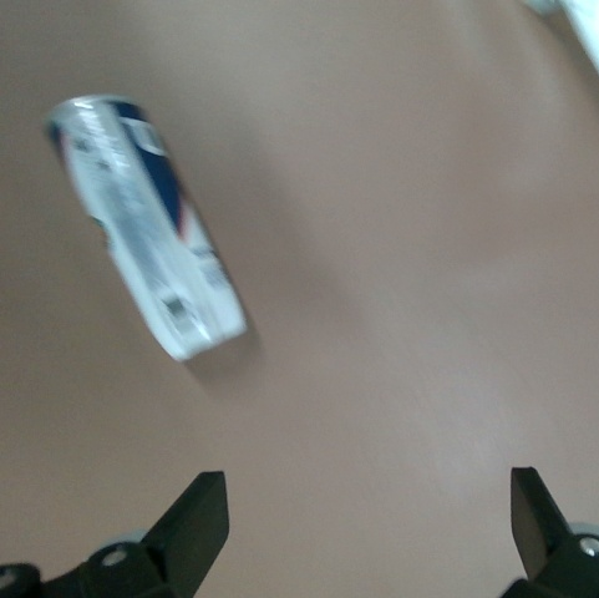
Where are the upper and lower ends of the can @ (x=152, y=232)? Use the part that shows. (x=78, y=97) and (x=214, y=346)
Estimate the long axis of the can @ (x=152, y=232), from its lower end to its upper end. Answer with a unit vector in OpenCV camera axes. x=-0.45, y=-0.89, z=-0.02
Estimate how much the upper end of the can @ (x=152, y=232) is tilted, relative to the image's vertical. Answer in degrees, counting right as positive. -29
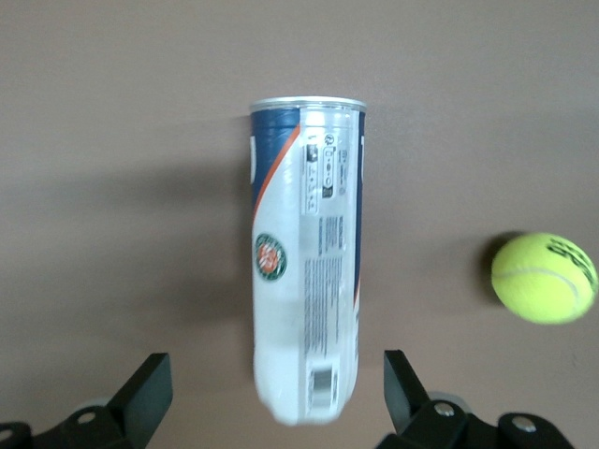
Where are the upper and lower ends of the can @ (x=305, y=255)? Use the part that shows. (x=303, y=96) and (x=307, y=425)
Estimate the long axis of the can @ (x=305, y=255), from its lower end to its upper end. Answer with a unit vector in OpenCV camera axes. x=-0.01, y=-0.99, z=-0.16
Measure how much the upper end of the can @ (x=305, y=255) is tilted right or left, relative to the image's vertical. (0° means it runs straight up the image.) 1 degree left
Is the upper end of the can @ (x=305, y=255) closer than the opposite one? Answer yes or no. yes
